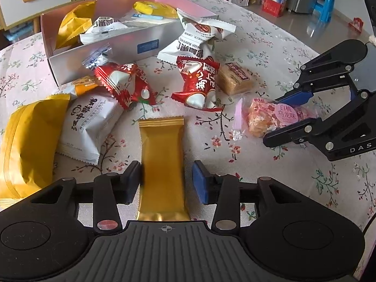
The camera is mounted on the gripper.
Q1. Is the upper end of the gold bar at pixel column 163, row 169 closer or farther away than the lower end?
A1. farther away

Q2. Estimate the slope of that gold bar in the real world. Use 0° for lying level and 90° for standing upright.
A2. 0°

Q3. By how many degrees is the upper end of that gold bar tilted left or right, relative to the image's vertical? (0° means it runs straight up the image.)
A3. 0°

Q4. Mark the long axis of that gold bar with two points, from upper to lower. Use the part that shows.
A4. column 164, row 116 and column 163, row 221

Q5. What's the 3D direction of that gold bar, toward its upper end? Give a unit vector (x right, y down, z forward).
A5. (-0.06, -0.83, 0.56)

